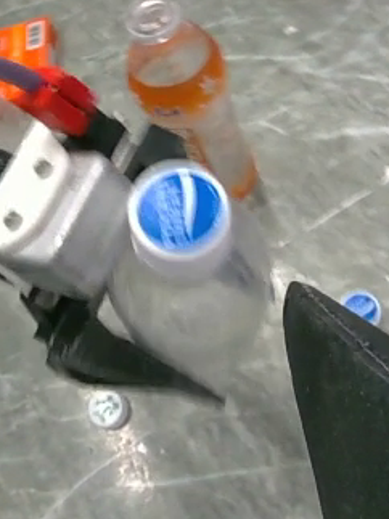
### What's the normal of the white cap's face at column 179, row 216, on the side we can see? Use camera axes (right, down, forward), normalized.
(0.03, -0.25, -0.97)

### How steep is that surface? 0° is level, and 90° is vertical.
16 degrees

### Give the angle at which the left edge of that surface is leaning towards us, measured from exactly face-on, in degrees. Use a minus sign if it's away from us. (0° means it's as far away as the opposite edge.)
0

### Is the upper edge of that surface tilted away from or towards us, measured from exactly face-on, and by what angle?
Away from us by 18 degrees

